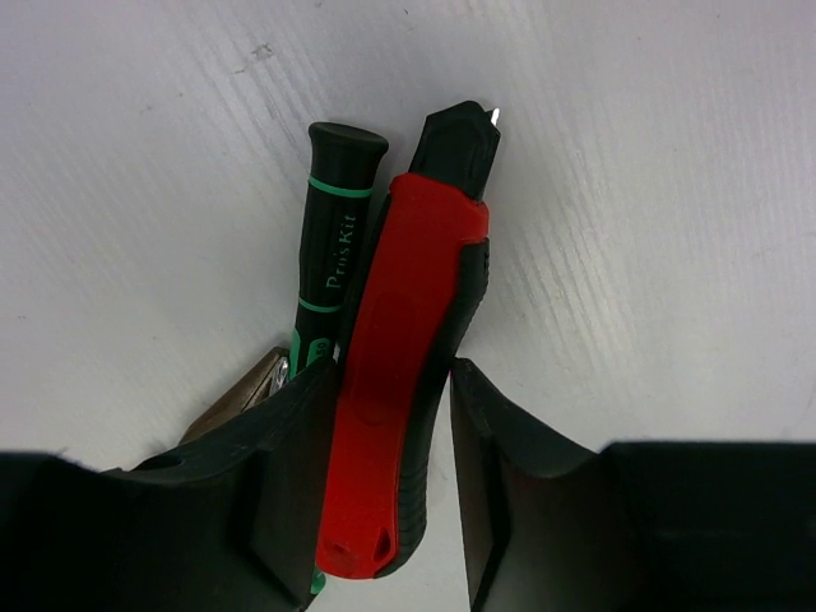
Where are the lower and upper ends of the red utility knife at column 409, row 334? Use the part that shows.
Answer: column 352, row 578 and column 464, row 100
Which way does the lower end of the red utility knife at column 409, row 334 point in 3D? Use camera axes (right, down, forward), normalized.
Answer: [-0.21, 0.93, 0.29]
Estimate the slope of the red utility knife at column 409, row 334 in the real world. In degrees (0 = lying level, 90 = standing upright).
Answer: 7 degrees.
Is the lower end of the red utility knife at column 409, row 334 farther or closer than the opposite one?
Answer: Farther.
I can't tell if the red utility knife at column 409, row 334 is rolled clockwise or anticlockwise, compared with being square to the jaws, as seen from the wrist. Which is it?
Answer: Clockwise.
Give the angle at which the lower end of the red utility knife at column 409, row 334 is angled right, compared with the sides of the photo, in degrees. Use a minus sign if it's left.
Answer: -13
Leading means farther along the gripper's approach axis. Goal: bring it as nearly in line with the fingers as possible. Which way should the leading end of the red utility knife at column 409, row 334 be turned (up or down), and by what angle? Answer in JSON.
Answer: {"turn": "down", "degrees": 57}
